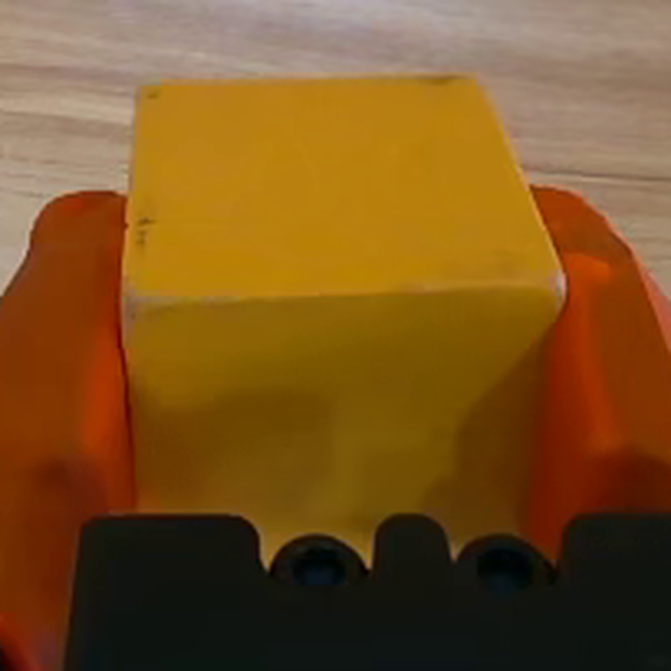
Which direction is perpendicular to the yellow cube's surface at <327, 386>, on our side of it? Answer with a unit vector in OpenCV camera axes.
[0.08, 0.63, -0.78]

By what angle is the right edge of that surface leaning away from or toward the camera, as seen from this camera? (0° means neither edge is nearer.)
5 degrees away

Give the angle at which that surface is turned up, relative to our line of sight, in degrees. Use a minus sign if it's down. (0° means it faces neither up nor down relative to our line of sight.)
-41

